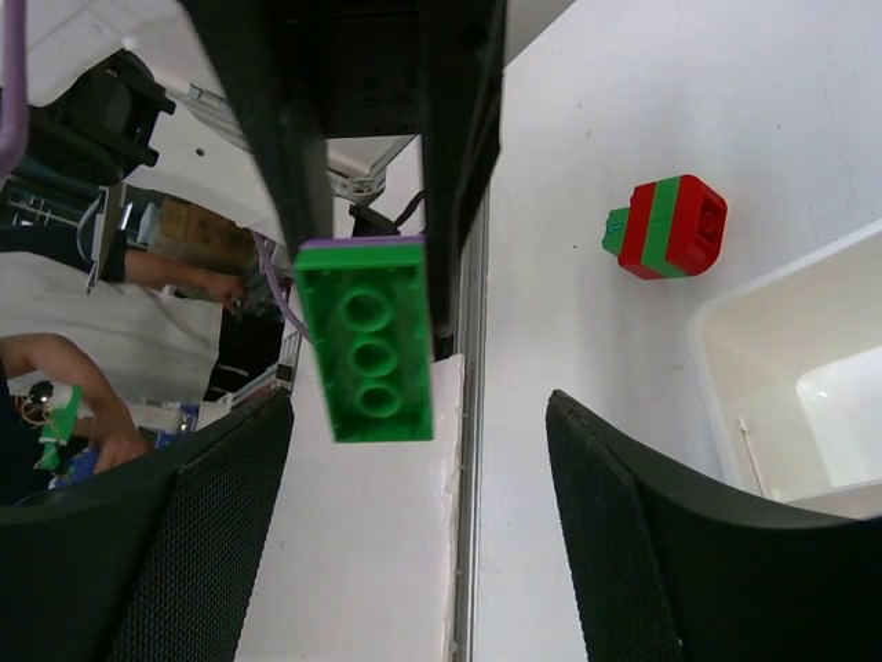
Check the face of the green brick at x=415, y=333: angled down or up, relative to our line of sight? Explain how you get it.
Normal (right, down, forward): x=0.02, y=0.54, z=-0.84
Result: down
